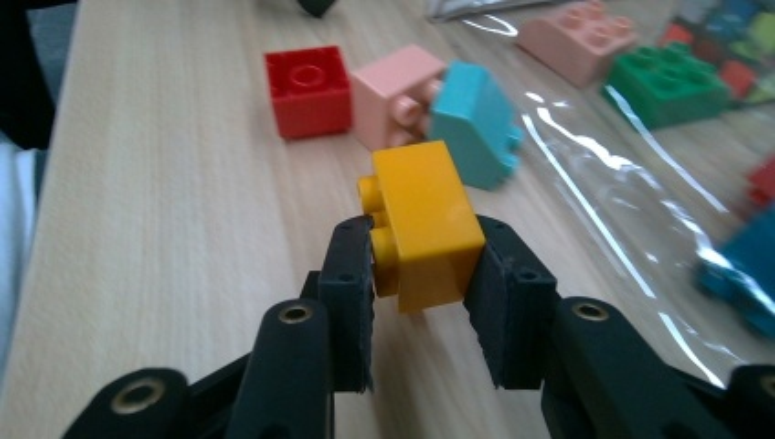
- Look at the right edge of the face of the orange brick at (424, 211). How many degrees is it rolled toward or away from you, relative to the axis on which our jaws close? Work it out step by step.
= Normal (right, down, forward): [-0.01, -0.51, -0.86]
Line between the fingertips: [1.00, 0.01, 0.01]
Result: Toward by 1 degree
